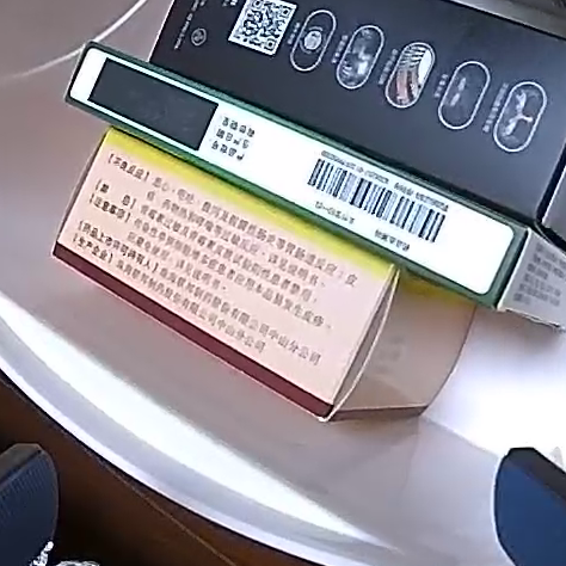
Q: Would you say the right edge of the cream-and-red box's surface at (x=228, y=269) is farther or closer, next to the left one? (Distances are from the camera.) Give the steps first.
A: Normal (right, down, forward): [-0.47, -0.08, -0.88]
Result: closer
